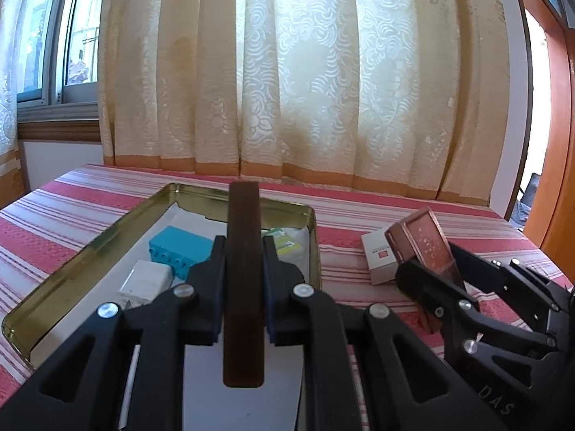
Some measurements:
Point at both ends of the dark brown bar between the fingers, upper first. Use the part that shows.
<245, 181> and <243, 387>
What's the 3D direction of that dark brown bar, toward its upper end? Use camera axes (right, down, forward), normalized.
[-0.08, -0.88, 0.47]
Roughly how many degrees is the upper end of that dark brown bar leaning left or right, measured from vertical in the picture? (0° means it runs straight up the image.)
1° right.
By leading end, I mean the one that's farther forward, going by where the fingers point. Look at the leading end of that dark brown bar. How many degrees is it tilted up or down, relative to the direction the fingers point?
38° up.
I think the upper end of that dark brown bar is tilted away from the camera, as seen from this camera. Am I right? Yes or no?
Yes.
